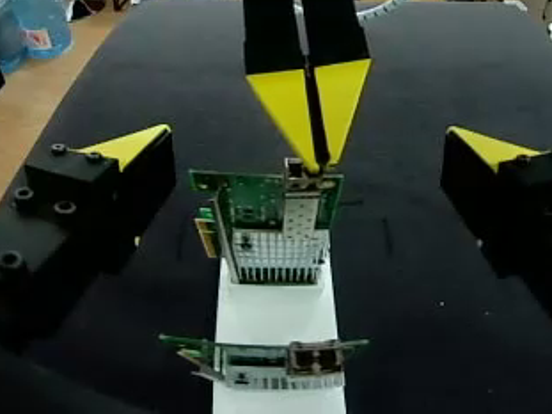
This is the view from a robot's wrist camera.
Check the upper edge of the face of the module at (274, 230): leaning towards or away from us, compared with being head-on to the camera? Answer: towards
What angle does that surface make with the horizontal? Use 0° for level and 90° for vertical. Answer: 86°
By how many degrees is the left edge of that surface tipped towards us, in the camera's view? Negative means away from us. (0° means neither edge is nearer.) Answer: -3
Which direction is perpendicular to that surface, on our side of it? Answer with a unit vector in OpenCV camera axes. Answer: x=-0.03, y=0.82, z=-0.57
